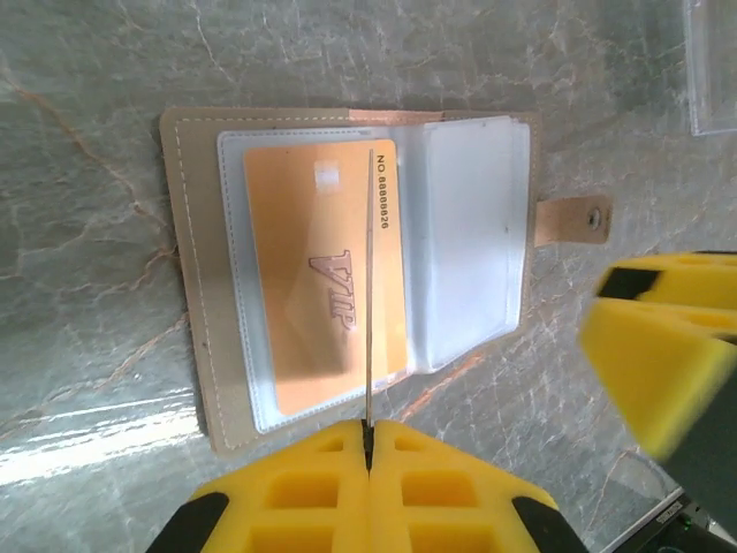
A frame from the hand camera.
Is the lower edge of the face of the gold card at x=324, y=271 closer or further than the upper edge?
further

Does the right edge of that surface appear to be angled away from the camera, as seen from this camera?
yes

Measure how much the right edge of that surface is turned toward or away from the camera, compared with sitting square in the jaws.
away by 34°

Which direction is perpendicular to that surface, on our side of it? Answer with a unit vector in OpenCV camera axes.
x=0.55, y=0.17, z=-0.81

